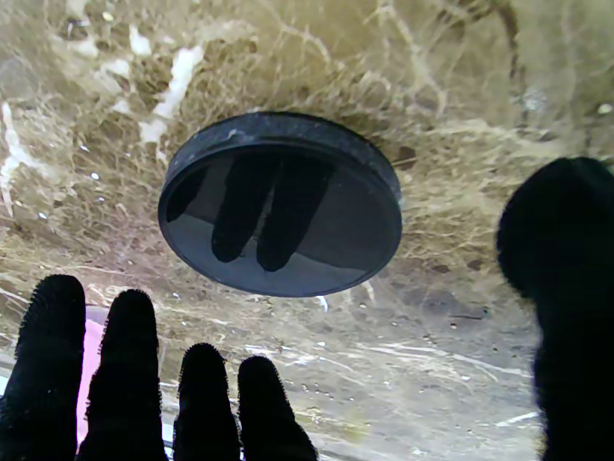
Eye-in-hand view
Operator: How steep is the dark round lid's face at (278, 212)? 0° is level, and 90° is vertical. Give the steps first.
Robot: Normal (right, down, forward): [-0.08, 0.73, -0.68]
Up: [-0.07, 0.76, -0.65]
Result: 2°
